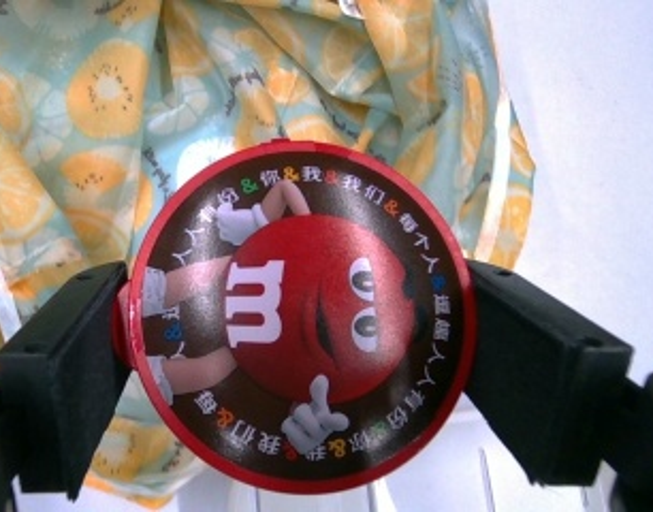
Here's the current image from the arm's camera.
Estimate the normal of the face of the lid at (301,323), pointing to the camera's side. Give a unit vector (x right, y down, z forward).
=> x=0.20, y=-0.05, z=-0.98
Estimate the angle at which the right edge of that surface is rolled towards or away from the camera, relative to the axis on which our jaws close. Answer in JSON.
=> {"direction": "away", "degrees": 2}
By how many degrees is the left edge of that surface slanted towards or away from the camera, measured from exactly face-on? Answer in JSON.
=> {"direction": "towards", "degrees": 9}
